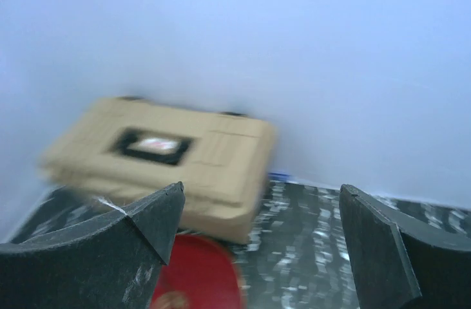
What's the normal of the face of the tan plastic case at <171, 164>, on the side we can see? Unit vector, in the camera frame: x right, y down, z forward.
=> x=-0.11, y=-0.65, z=-0.75
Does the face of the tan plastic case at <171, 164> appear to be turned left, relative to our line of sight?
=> yes
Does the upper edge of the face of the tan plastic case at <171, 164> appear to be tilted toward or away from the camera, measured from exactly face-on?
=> away from the camera
